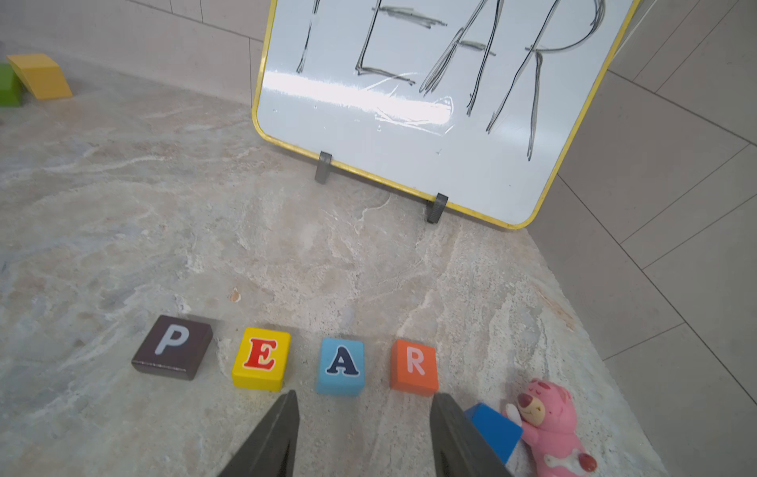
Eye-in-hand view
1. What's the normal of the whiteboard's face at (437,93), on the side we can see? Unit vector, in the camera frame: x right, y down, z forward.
(0.03, 0.26, -0.96)
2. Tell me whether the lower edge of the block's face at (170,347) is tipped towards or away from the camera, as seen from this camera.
towards
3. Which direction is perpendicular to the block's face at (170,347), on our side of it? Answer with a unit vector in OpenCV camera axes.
(0.29, -0.70, -0.65)
